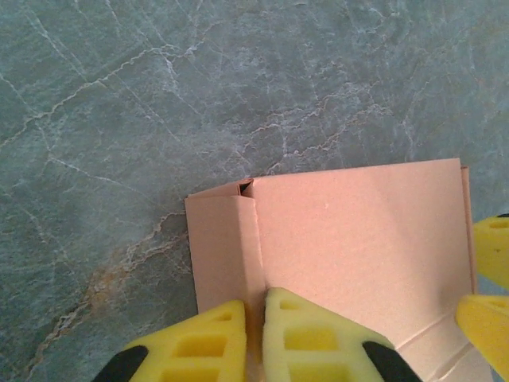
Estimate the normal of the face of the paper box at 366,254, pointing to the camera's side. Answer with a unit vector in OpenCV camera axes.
(0.59, -0.06, -0.81)
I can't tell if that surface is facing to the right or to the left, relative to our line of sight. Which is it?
to the right
